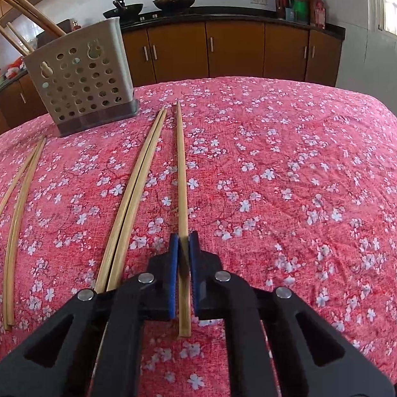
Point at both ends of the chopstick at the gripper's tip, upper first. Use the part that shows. (179, 101) and (186, 337)
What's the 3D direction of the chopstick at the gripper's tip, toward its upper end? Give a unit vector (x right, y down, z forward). [-0.07, -0.79, 0.60]
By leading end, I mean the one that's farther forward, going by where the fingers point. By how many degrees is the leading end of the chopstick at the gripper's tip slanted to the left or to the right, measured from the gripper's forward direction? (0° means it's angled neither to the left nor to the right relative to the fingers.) 2° left
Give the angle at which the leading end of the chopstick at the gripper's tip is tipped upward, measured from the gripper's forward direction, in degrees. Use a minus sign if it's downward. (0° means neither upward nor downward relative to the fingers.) 35
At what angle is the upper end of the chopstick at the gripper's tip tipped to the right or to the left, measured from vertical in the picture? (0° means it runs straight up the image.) 2° left
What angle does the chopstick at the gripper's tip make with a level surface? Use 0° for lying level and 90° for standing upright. 0°
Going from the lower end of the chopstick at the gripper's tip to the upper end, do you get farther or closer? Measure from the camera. farther
